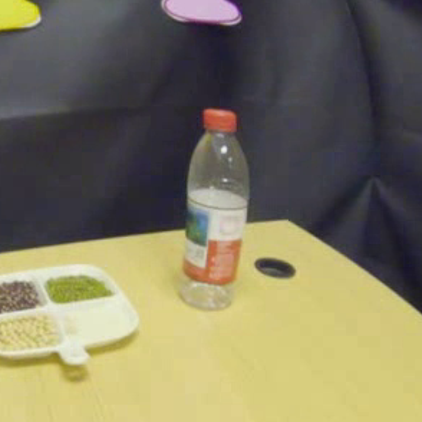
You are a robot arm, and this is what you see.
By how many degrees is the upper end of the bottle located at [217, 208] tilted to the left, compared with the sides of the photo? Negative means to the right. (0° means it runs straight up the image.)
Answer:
-5
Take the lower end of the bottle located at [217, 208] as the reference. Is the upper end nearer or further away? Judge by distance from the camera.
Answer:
Nearer
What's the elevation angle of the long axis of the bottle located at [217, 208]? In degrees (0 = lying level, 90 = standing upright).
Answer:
86°
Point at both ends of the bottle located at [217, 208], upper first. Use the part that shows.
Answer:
[219, 109] and [202, 308]
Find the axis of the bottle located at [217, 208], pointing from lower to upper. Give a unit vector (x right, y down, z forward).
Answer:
[0.12, -0.97, -0.23]
